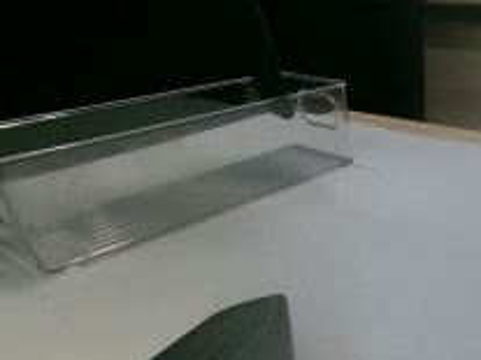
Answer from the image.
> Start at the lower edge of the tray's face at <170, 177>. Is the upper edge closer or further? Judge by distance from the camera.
closer
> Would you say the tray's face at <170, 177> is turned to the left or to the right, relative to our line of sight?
to the right
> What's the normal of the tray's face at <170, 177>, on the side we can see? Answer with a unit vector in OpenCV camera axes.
[0.50, 0.23, -0.83]
